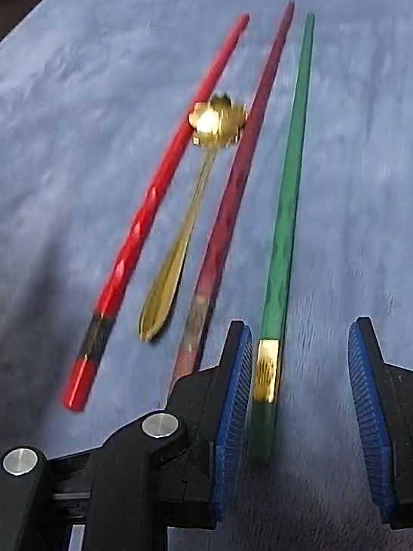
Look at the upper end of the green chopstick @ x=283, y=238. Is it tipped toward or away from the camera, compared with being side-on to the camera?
away from the camera
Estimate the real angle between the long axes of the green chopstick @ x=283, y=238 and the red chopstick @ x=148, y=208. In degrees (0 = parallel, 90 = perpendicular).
7°
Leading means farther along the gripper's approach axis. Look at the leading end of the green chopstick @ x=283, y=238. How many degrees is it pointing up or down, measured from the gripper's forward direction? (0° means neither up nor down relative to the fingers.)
up by 41°
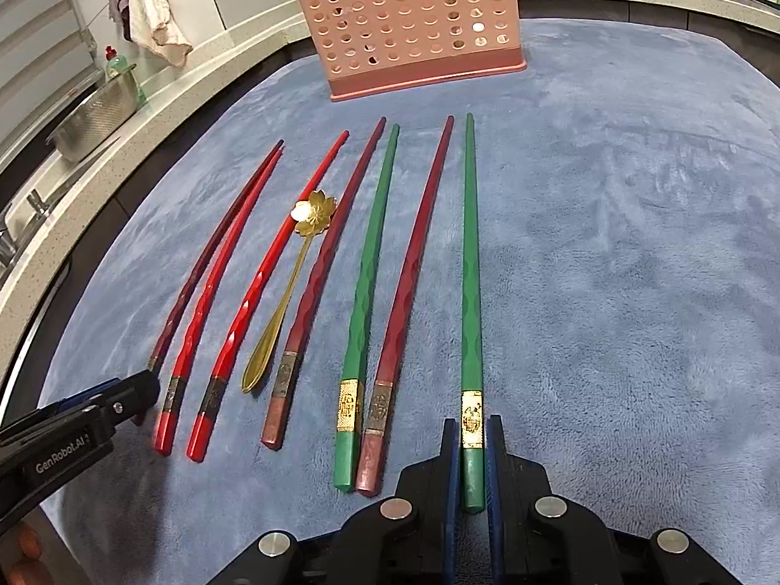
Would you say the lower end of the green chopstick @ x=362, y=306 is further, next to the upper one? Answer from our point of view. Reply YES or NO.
NO
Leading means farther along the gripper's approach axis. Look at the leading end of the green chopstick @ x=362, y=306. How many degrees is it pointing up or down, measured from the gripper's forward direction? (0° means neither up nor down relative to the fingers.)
up by 41°
